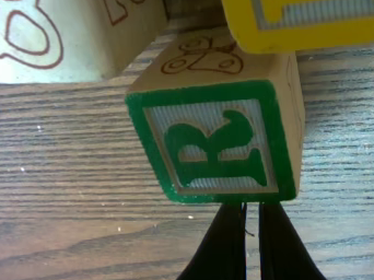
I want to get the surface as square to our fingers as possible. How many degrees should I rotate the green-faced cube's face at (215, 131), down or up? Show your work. Normal (right, down, forward): x=-0.31, y=0.58, z=-0.75
Fingers: x=0.19, y=-0.55, z=0.82
Result: turn it up by 3°
